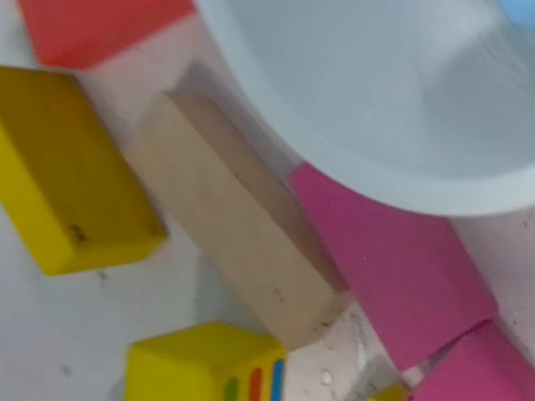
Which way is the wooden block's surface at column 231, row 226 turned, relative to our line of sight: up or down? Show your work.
Normal (right, down, forward): [-0.70, 0.09, -0.71]
Result: down
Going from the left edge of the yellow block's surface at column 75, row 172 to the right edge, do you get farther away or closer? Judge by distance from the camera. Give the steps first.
Normal (right, down, forward): [0.51, -0.55, -0.66]
Result: farther away
